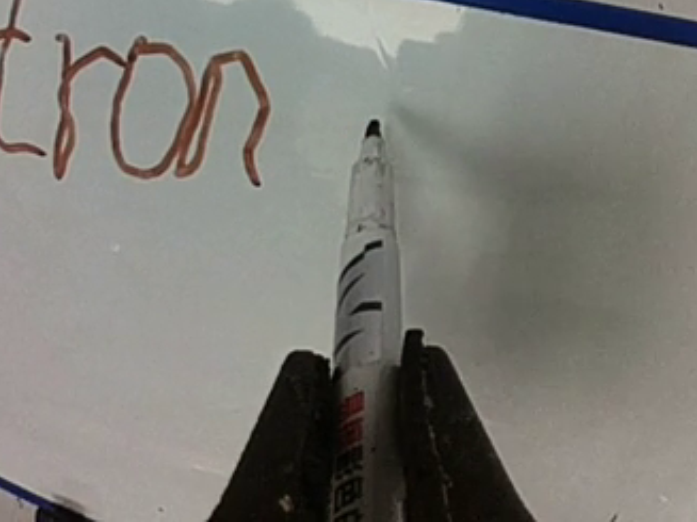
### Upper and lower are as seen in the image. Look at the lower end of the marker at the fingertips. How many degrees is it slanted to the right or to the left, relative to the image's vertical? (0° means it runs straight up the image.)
left by 2 degrees

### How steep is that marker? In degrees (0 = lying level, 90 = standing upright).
23 degrees

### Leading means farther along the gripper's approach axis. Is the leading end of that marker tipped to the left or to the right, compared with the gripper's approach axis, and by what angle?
right by 2 degrees

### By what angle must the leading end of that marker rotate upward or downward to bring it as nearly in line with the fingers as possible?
turn it up by 6 degrees

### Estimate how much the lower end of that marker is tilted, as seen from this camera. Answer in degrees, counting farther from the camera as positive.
-50

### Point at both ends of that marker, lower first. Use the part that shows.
362,521 and 376,120

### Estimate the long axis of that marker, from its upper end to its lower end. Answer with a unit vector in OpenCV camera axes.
x=-0.05, y=0.64, z=-0.77

